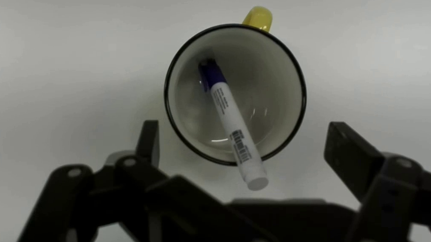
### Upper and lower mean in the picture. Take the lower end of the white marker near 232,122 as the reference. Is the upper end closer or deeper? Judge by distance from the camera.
Deeper

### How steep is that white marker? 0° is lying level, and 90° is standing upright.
45°

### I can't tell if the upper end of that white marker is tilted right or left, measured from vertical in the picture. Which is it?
Left

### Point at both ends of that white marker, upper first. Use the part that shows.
206,60 and 260,189

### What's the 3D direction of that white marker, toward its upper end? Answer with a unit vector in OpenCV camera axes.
x=-0.24, y=-0.67, z=0.70

